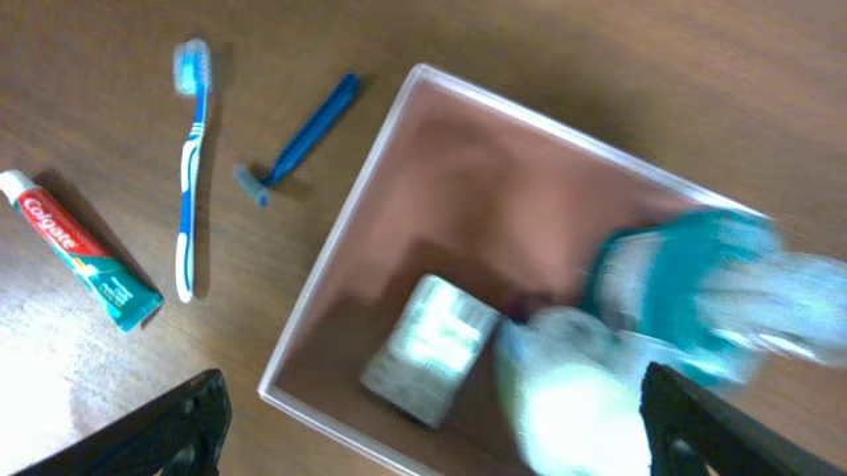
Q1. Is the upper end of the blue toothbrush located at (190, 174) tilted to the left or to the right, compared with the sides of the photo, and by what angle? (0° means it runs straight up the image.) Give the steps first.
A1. Ends: upper (199, 39); lower (182, 302)
Result: right by 4 degrees

